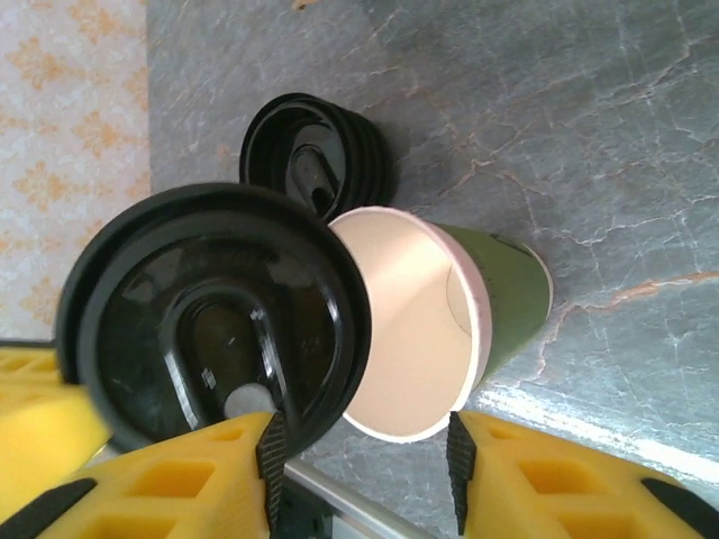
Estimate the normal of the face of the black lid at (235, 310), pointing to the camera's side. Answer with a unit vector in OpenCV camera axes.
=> x=0.25, y=-0.02, z=-0.97
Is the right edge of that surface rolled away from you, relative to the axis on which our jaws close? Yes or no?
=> Yes
